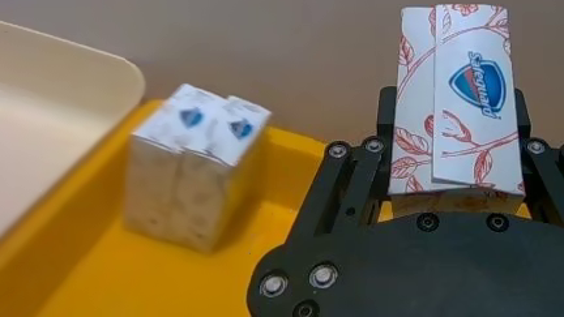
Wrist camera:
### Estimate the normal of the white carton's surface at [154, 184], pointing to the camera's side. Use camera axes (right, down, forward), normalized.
[-0.32, 0.67, -0.67]

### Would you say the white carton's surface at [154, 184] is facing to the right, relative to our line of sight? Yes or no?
no

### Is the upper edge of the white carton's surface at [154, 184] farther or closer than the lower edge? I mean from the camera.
closer

